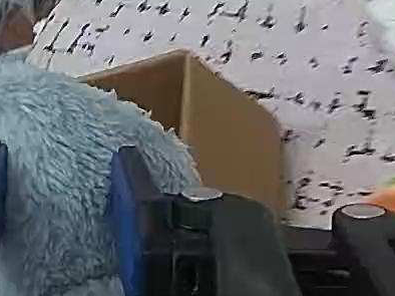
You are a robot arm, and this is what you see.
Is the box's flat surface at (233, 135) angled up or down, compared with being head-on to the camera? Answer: up
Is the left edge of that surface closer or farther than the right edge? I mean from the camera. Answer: closer
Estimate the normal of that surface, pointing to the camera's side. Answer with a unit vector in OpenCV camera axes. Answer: (0.81, -0.20, -0.55)
